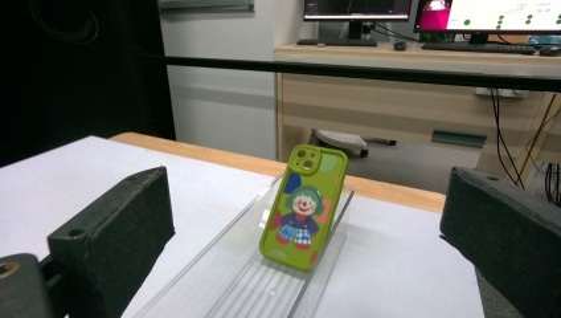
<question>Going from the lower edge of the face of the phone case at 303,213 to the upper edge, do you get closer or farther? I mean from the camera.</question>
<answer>Farther</answer>
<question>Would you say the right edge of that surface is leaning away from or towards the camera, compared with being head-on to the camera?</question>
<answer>Towards</answer>
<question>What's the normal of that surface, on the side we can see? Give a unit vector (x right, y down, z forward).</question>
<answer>x=-0.29, y=-0.47, z=-0.83</answer>
